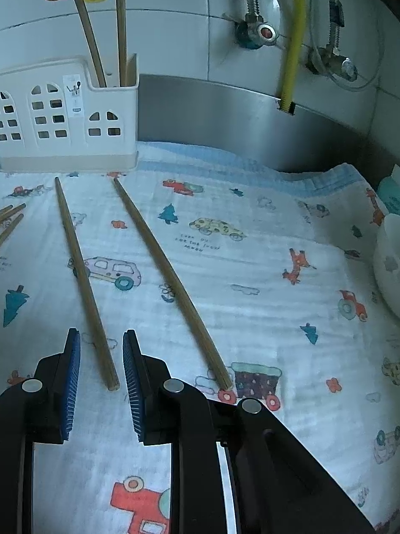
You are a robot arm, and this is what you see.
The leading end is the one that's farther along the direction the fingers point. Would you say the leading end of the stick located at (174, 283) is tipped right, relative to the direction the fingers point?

no

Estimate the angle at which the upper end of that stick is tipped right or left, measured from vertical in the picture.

left by 29°

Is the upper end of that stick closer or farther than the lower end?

farther

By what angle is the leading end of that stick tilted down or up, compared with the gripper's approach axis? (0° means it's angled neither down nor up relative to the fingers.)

up by 32°

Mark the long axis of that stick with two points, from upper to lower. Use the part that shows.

(112, 179) and (227, 389)

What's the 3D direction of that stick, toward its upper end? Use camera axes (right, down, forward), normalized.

(-0.47, -0.70, 0.54)

